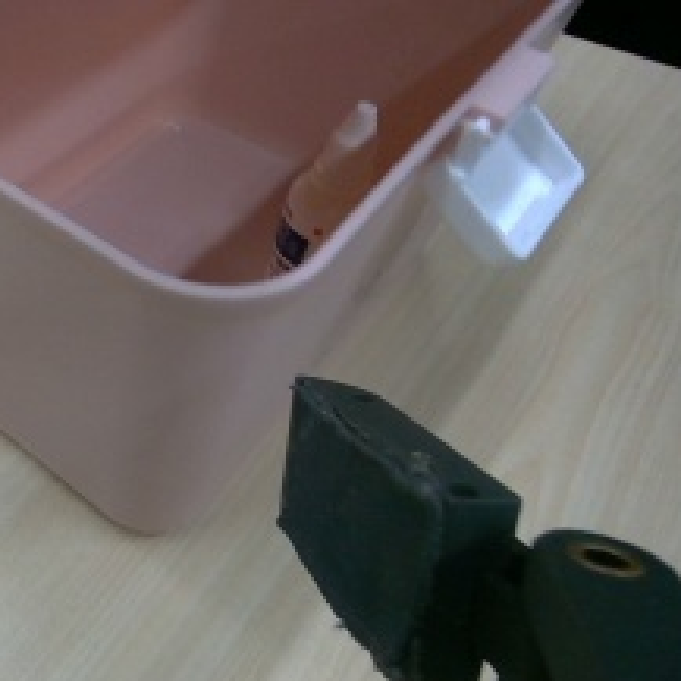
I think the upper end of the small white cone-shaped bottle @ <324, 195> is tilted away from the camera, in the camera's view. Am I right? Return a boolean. false
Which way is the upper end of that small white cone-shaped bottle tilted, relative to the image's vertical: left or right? right
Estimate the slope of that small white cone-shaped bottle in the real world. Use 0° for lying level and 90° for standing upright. 76 degrees
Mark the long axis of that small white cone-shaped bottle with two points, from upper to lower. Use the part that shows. <380, 107> and <273, 275>
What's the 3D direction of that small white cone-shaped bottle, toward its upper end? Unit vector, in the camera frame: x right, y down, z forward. x=0.49, y=-0.63, z=-0.60
